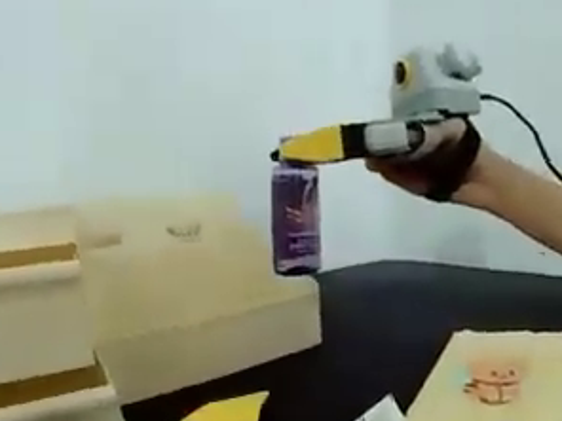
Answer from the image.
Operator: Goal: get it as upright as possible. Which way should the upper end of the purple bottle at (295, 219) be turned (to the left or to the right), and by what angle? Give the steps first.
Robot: Ends: upper (296, 164); lower (296, 275)
Axis, lower to upper (right, down, forward): x=0.00, y=-1.00, z=-0.10
Up: x=-0.03, y=-1.00, z=-0.06
Result: turn it to the left by 2°
